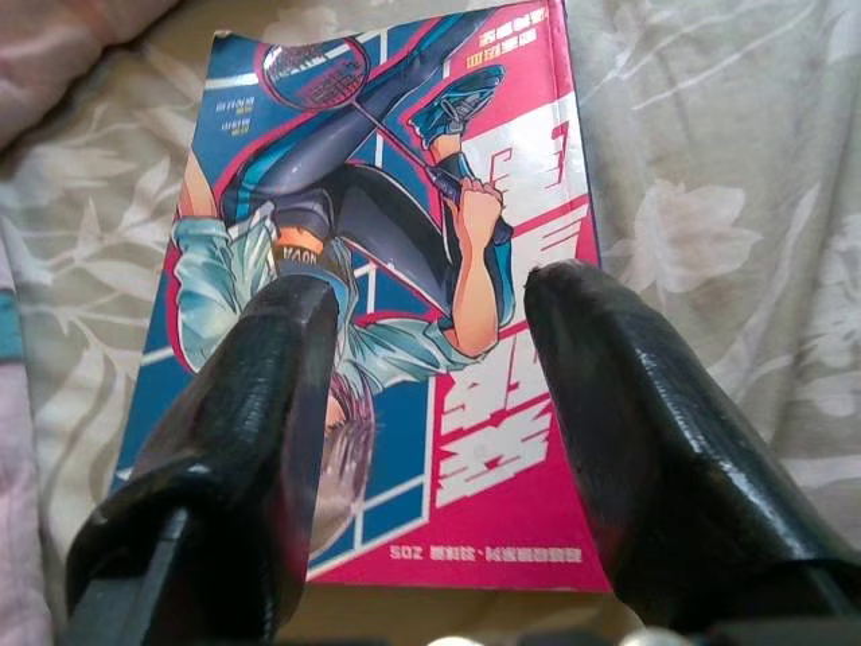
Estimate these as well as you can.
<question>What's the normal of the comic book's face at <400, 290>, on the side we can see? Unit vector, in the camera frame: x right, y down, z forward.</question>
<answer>x=-0.20, y=-0.42, z=-0.89</answer>
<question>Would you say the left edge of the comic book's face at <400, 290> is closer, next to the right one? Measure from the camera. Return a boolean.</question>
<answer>false</answer>
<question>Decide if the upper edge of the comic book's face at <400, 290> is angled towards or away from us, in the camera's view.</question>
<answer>away from us</answer>
